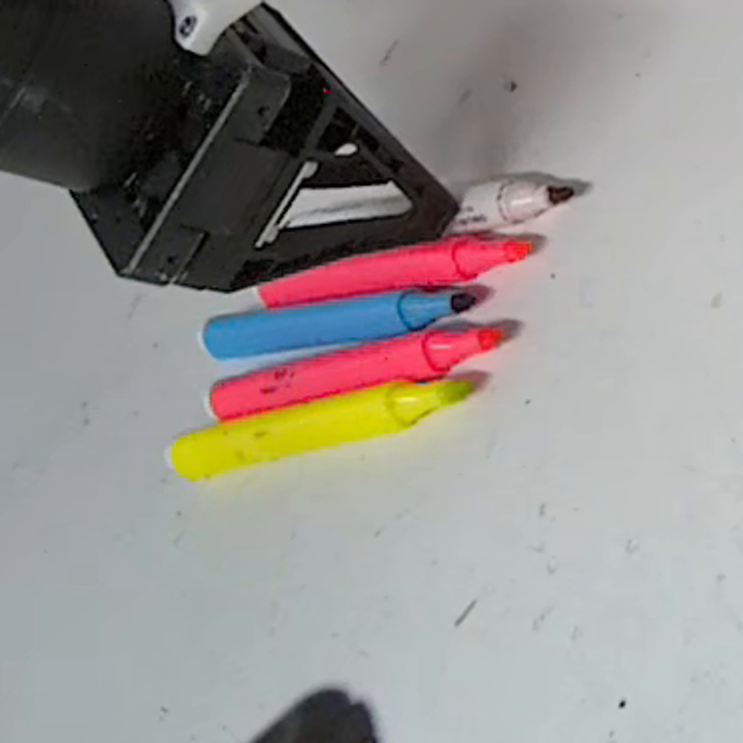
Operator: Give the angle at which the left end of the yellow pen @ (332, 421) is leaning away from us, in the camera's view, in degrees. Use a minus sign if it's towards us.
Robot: 45
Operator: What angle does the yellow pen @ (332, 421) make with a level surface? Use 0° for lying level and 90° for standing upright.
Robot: 2°
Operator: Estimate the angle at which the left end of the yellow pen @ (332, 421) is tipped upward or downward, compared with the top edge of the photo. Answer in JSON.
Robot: {"direction": "down", "degrees": 14}
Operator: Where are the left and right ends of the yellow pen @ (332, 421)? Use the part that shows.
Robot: (170, 461) and (479, 386)
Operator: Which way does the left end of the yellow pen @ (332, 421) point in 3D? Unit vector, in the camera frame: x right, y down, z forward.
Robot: (-0.72, 0.14, 0.68)
